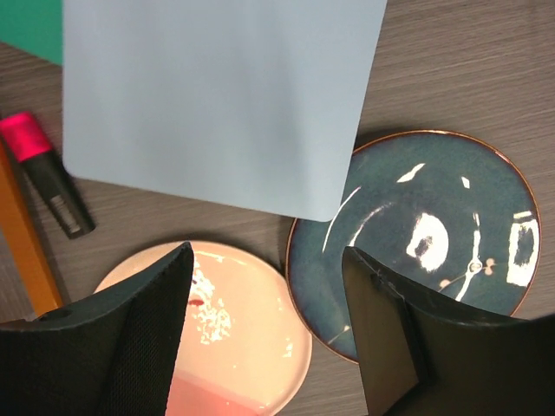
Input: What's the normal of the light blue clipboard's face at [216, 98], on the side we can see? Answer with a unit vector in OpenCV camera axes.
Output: [-0.01, 0.24, -0.97]
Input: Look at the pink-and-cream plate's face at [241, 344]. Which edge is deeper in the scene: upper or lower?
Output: Lower.
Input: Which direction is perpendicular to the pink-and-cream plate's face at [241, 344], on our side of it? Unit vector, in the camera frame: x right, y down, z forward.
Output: [0.01, 0.24, -0.97]
